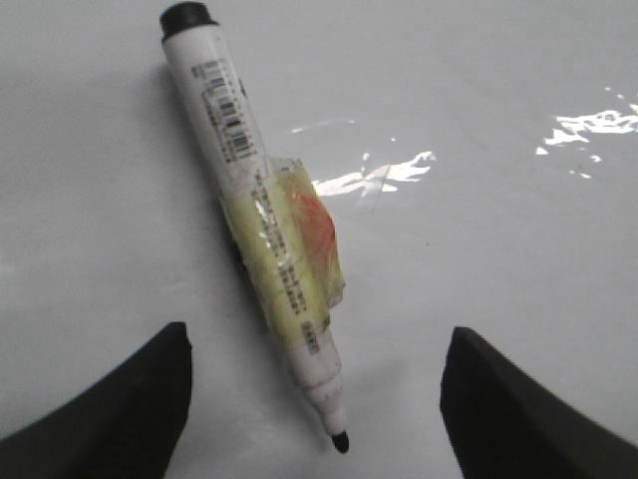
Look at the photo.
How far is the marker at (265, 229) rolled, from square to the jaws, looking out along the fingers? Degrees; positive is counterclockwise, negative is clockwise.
22

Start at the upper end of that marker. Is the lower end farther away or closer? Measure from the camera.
Farther away

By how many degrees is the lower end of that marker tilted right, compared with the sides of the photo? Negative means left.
20

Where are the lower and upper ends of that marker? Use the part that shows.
(347, 451) and (180, 3)

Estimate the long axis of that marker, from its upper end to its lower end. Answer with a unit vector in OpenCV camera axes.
x=0.33, y=0.92, z=0.21

